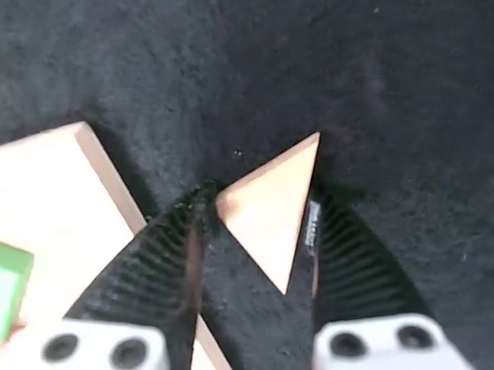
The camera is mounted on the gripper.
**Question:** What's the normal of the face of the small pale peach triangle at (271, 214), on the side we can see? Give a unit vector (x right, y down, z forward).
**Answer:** [-0.15, 0.54, -0.83]

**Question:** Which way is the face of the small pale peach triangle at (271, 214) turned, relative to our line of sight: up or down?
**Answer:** Down

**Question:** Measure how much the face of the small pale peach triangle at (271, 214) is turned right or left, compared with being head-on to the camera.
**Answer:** 7° left

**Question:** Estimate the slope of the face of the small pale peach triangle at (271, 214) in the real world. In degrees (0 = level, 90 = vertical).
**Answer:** 3°

